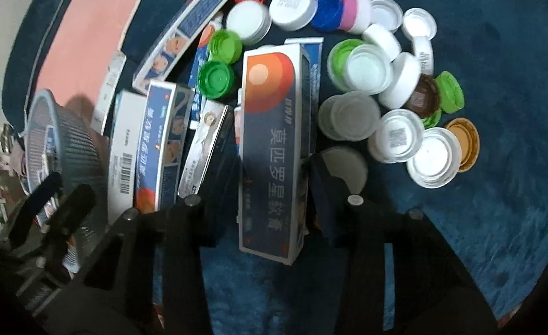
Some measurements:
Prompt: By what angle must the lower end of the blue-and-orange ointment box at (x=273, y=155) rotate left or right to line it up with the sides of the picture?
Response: Turn it right by 1 degree

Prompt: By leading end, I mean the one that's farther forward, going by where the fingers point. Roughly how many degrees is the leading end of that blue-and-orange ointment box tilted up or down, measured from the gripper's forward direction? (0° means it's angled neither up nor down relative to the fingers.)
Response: Up by 66 degrees

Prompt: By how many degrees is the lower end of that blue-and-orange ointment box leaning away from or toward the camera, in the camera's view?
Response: Away by 3 degrees

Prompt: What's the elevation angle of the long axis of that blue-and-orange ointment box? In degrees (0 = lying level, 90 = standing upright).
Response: 0 degrees

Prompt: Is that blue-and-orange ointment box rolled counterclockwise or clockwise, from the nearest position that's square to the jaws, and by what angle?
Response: 0 degrees

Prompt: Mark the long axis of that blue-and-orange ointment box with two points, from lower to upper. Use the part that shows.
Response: (x=272, y=265) and (x=274, y=43)

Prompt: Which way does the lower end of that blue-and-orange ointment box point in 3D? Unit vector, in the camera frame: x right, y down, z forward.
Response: (-0.01, 1.00, 0.10)

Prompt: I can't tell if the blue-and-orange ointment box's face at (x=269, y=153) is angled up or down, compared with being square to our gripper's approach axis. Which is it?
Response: Up

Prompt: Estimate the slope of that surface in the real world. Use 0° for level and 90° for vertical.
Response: 8 degrees

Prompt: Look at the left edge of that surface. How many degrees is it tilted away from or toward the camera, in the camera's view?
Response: Away by 23 degrees

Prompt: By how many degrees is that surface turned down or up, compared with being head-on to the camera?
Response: Down by 2 degrees

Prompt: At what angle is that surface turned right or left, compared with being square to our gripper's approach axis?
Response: Left by 24 degrees

